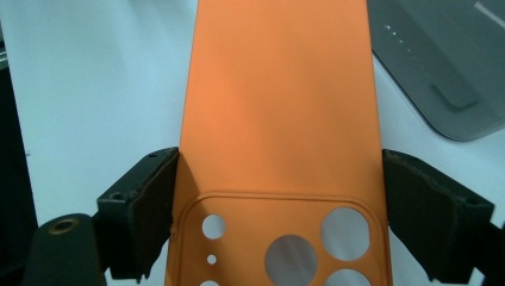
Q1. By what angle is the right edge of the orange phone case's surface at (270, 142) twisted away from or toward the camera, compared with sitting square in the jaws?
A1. Toward the camera by 1°.

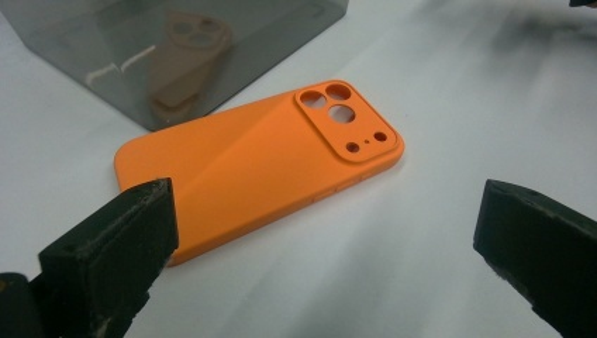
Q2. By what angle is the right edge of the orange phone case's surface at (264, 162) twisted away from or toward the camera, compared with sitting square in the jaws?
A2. Away from the camera by 4°.

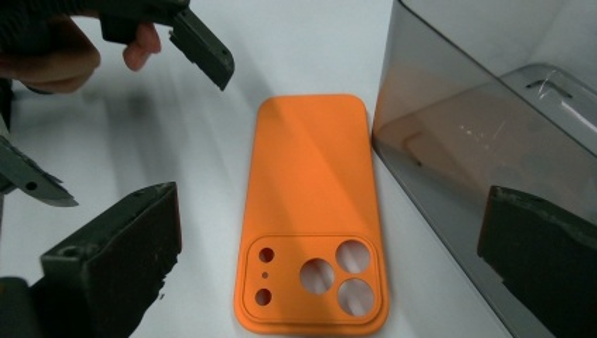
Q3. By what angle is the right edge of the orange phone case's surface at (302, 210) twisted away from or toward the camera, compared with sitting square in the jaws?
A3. Toward the camera by 5°.

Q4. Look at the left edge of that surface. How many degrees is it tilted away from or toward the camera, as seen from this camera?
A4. Away from the camera by 4°.

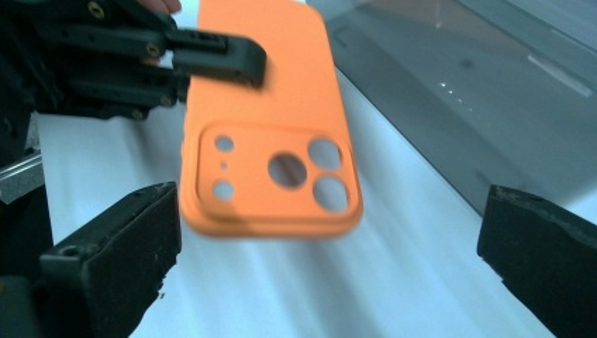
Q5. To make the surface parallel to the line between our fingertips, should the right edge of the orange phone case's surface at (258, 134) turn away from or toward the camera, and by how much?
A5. Turn it toward the camera by 13°.

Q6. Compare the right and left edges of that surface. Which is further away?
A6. The right edge.

